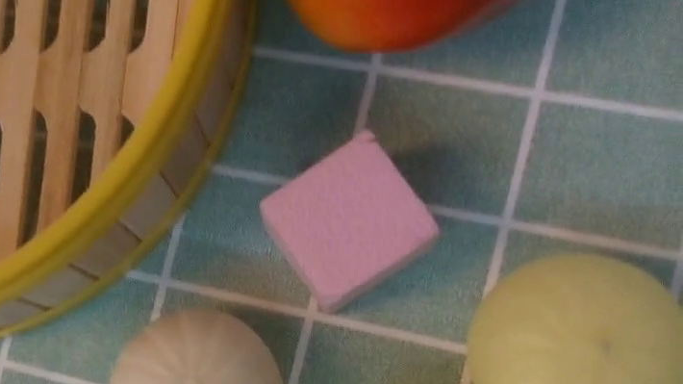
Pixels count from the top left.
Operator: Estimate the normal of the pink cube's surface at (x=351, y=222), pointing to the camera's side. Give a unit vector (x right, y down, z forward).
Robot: [0.02, -0.22, -0.98]
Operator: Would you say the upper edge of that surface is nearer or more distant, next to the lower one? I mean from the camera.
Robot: more distant
